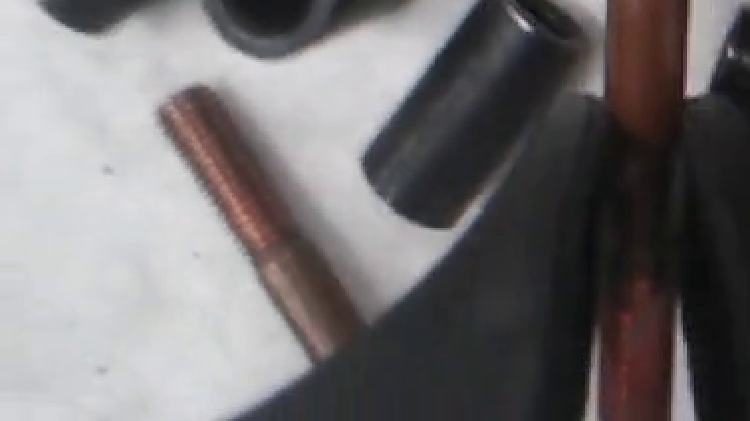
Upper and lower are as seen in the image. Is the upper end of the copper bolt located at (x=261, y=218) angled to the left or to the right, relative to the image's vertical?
to the left
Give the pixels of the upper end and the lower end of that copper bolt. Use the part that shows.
(x=182, y=91) and (x=341, y=347)
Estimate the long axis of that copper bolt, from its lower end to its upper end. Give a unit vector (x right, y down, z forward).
[-0.55, -0.83, -0.01]
